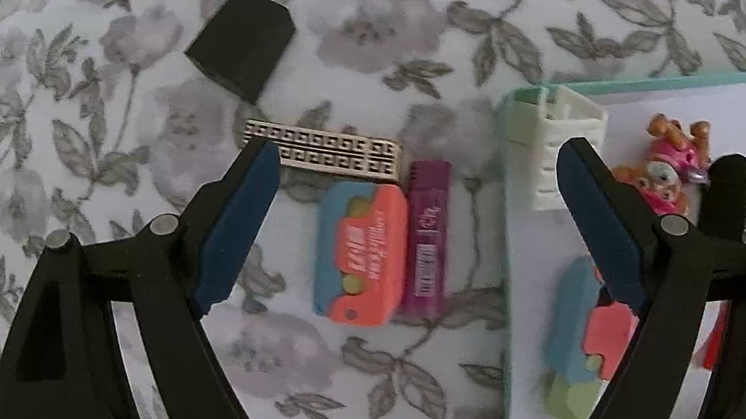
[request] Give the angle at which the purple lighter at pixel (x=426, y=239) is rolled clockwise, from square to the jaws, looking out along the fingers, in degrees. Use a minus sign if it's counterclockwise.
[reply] 3
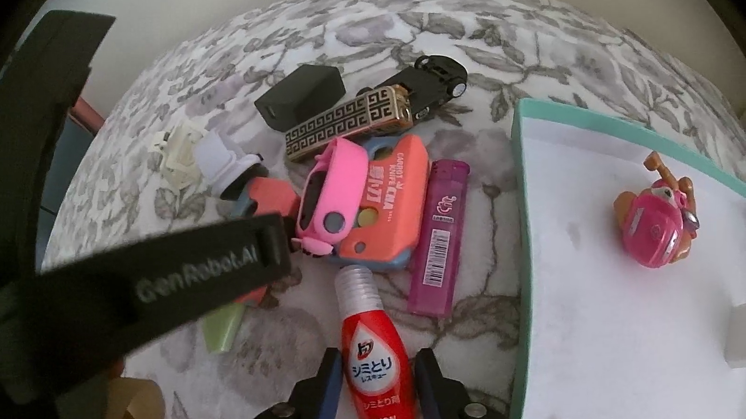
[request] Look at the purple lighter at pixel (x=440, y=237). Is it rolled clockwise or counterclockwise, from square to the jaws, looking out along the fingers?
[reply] CW
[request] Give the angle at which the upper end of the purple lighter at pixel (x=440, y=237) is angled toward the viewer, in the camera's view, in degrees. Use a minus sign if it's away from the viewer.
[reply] -23
